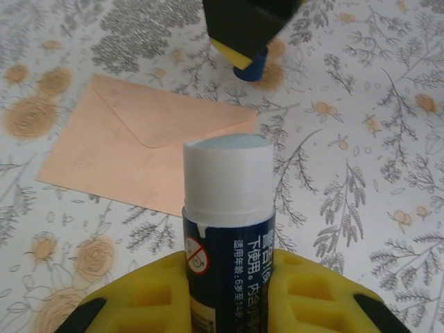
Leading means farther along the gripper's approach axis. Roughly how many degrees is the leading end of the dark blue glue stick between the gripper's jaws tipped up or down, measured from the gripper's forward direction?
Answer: Up by 73°.
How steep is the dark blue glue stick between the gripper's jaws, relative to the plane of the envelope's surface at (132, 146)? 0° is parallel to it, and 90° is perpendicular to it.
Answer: 33°.
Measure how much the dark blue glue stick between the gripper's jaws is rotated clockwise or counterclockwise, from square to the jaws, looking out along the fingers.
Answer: Clockwise by 2°.
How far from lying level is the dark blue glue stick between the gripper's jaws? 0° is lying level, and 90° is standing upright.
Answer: 33°.
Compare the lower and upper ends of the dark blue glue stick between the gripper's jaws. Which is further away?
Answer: Lower.
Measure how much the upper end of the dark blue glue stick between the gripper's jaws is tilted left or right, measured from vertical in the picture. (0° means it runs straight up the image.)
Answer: Right by 1°.
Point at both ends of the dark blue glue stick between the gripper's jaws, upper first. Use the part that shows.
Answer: (232, 134) and (227, 332)
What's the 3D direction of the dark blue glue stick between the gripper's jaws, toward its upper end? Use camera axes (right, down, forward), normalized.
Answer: x=0.02, y=-0.99, z=-0.15
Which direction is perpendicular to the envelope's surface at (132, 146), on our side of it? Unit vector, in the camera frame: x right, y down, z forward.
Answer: x=0.03, y=-0.41, z=-0.91
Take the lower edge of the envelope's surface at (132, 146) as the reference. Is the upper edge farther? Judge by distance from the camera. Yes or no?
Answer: Yes.
